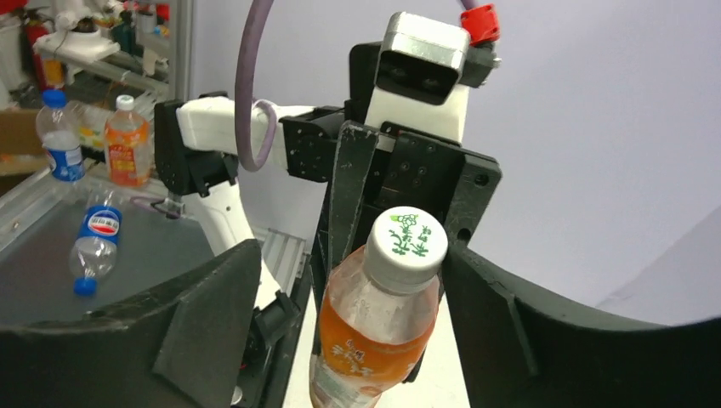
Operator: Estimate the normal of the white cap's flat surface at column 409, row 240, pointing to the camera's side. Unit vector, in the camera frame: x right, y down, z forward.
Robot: (0.13, -0.61, -0.78)
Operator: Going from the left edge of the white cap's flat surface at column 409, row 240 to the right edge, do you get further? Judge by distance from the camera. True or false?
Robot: True
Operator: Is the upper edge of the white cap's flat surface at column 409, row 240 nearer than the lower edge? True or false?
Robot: False
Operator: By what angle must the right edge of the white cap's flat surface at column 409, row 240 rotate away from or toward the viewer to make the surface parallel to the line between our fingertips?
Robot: Turn it 7 degrees toward the viewer
